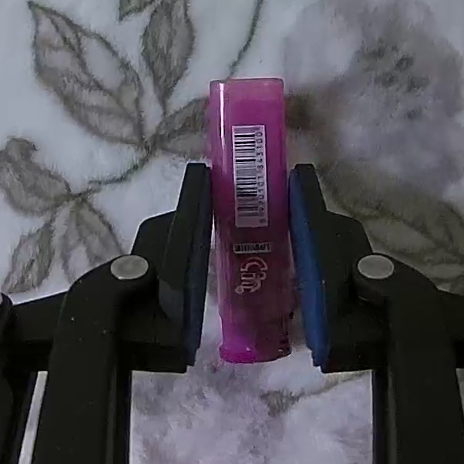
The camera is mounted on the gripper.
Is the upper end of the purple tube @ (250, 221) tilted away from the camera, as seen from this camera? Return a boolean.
False
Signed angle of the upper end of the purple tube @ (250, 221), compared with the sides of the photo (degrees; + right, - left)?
-4
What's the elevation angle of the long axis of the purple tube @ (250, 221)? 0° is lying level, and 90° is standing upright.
10 degrees.
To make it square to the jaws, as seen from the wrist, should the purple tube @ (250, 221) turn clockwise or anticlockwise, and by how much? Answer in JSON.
{"turn": "clockwise", "degrees": 4}
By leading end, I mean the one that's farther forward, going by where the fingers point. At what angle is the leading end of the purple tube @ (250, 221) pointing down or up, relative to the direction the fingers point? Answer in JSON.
{"direction": "up", "degrees": 68}
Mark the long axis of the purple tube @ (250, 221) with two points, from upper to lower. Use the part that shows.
(241, 79) and (259, 362)
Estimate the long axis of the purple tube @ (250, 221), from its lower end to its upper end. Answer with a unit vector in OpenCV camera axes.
x=-0.06, y=-0.97, z=-0.25
